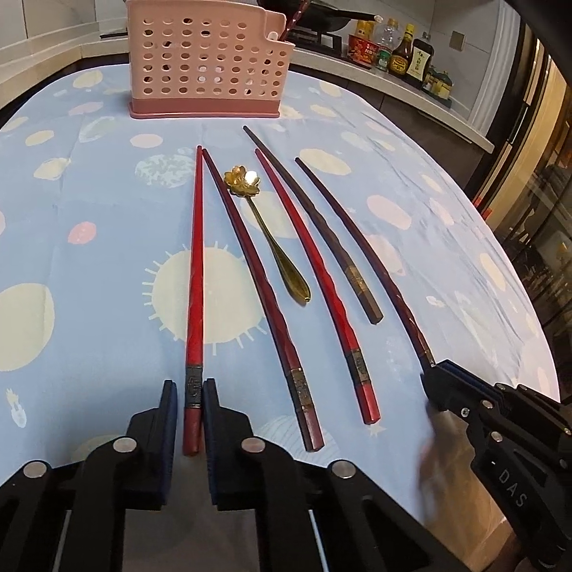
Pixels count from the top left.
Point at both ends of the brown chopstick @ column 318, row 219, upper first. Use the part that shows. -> column 243, row 126 and column 377, row 322
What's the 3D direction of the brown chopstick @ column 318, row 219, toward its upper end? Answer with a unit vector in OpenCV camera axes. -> (-0.37, -0.80, 0.47)
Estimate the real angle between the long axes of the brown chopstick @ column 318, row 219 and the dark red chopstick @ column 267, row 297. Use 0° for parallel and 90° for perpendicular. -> 2 degrees
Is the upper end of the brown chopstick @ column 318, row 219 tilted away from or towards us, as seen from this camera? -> away from us
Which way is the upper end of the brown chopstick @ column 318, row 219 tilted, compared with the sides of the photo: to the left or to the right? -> to the left
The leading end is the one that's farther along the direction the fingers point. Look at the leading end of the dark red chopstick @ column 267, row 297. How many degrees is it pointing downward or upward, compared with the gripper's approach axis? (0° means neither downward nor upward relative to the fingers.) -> 44 degrees upward
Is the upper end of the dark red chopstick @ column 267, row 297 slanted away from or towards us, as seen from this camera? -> away from us
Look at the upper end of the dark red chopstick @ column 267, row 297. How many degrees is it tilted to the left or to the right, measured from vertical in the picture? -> 21 degrees to the left
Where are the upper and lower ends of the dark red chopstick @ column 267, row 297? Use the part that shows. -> column 203, row 149 and column 316, row 450
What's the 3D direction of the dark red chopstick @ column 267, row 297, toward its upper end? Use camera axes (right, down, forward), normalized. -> (-0.34, -0.81, 0.48)
